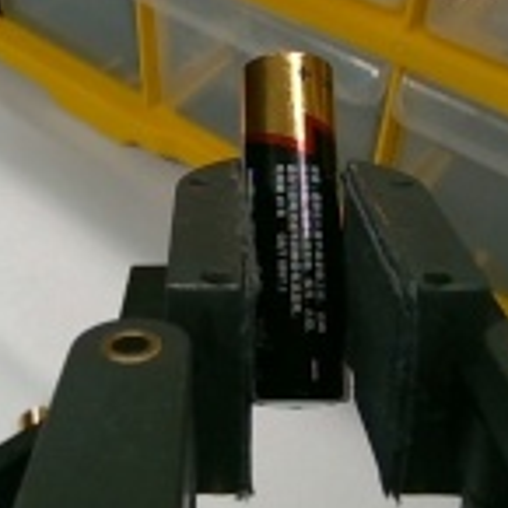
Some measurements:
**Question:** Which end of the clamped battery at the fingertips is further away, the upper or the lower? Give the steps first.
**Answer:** Ends: upper (287, 53); lower (307, 401)
Axis, lower to upper (right, down, forward): [-0.04, -0.97, 0.24]
Result: upper

